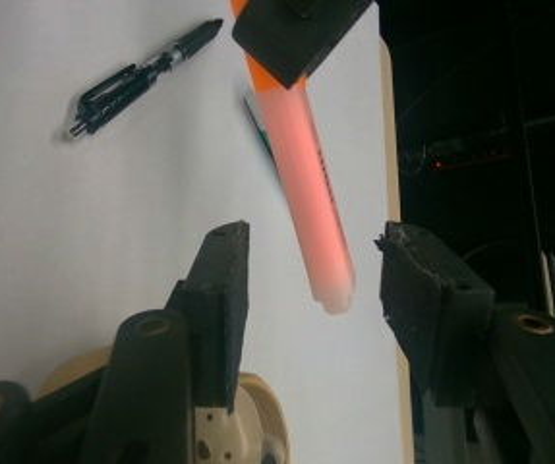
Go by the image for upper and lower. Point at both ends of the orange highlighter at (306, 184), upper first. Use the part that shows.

(266, 50) and (343, 312)

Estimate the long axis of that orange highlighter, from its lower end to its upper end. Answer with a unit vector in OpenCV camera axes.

[-0.30, -0.91, -0.28]

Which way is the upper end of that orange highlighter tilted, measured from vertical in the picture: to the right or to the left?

To the left

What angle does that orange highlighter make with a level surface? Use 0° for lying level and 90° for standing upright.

3°

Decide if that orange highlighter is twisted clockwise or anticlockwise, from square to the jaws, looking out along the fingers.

Anticlockwise

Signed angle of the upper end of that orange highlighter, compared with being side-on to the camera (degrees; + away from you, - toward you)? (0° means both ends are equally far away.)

-13

